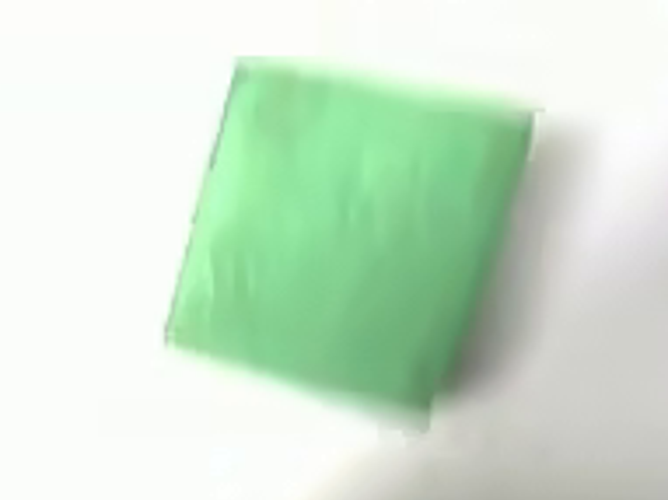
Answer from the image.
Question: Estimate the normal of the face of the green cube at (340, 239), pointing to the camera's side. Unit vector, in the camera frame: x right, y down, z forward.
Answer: x=0.03, y=-0.04, z=-1.00

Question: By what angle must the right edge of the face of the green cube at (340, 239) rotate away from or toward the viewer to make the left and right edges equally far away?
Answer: turn it 2° toward the viewer

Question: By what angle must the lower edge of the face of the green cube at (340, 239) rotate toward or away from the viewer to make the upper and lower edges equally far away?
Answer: turn it 3° away from the viewer

